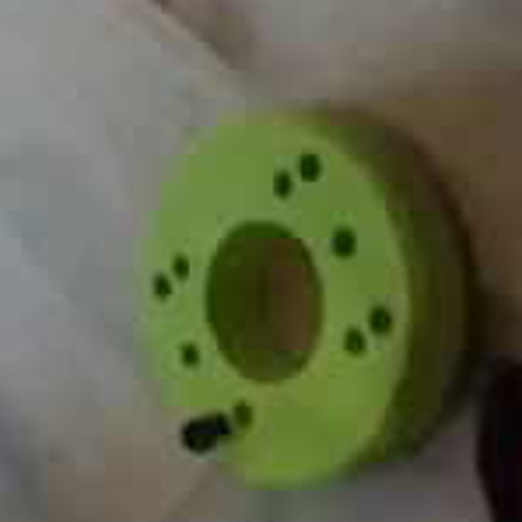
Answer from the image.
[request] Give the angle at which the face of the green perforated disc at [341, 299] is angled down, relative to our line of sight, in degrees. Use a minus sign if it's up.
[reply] 5
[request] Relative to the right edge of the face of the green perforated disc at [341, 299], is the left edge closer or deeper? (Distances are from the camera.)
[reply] deeper
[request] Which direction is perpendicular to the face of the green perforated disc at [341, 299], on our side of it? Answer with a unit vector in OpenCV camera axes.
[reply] [-0.69, 0.04, -0.72]
